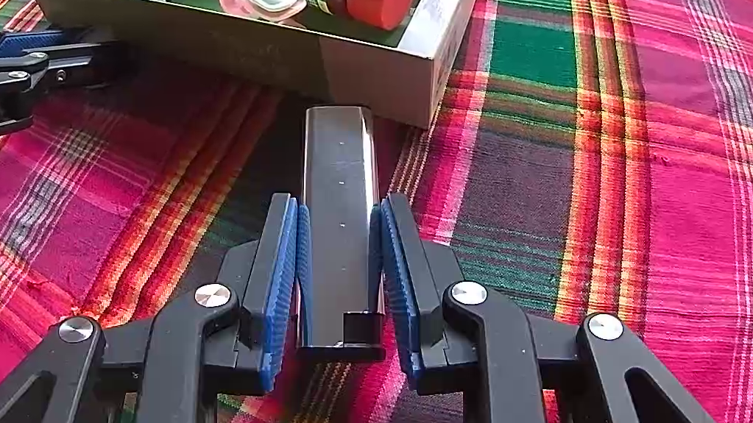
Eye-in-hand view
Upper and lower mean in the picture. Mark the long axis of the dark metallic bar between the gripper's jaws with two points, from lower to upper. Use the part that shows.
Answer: 338,361 and 342,106
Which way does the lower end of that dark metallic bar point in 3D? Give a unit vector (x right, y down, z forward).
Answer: x=0.03, y=0.89, z=-0.46
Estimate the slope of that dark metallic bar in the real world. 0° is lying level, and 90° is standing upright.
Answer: 1°
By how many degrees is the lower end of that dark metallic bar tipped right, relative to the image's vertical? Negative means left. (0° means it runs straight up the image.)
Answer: -1
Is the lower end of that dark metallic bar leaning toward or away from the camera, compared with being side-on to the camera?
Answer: toward the camera
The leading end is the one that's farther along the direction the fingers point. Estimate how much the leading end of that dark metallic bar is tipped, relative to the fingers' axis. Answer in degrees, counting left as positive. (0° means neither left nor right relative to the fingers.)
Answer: -2
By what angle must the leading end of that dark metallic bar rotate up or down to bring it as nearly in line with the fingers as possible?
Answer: turn it down by 33°
